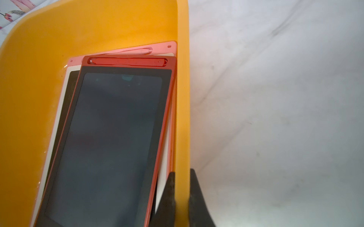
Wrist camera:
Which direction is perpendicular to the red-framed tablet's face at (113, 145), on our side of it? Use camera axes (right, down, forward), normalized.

(-0.20, -0.19, -0.96)

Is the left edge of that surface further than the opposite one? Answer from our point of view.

Yes

